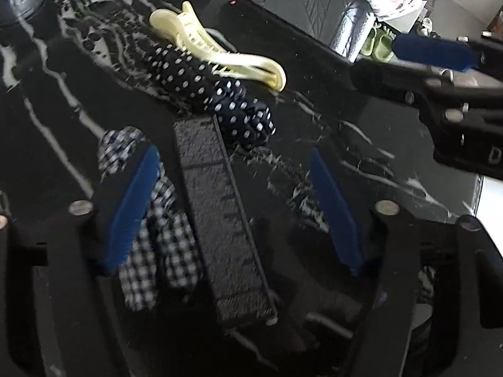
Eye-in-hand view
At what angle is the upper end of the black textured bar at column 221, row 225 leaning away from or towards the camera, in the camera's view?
away from the camera by 11°

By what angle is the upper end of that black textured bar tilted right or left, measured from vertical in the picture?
left by 16°

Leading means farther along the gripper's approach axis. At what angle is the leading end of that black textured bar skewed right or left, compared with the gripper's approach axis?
left by 18°

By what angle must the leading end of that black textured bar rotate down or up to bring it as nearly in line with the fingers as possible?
turn it down by 35°

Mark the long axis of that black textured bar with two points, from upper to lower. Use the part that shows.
column 193, row 118 and column 253, row 328

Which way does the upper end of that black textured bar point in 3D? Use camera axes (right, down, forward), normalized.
x=-0.29, y=-0.92, z=0.26

